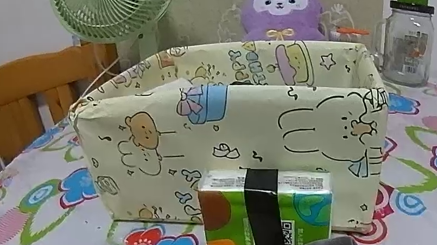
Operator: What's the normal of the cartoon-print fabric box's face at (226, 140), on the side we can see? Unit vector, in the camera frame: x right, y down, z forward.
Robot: [-0.26, 0.42, -0.87]
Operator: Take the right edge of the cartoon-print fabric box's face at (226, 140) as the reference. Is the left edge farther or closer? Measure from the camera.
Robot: farther
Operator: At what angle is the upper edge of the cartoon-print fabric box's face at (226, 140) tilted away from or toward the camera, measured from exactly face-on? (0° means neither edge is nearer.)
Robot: toward the camera by 29 deg
